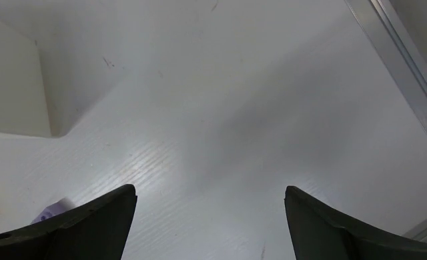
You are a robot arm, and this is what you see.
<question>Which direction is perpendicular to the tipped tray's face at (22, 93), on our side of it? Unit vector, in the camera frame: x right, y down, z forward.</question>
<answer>[0.99, -0.15, 0.02]</answer>
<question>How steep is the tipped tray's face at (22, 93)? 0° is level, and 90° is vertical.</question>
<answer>90 deg</answer>
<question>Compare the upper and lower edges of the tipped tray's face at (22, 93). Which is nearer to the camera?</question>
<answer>the lower edge</answer>
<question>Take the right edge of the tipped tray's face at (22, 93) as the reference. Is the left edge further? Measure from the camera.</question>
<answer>no</answer>
